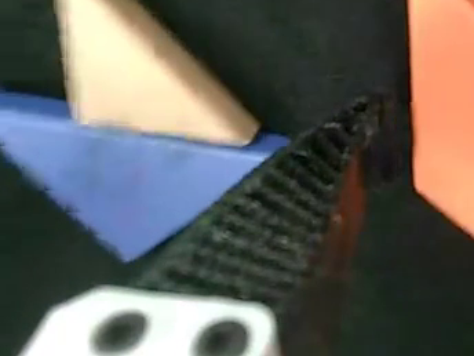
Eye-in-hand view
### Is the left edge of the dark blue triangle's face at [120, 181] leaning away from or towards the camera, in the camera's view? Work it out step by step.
Normal (right, down, forward): x=-0.32, y=0.61, z=-0.73
Result: Away from the camera.

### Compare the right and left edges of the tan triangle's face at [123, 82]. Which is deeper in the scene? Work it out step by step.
Normal (right, down, forward): x=-0.32, y=0.62, z=-0.72
Result: The left edge.

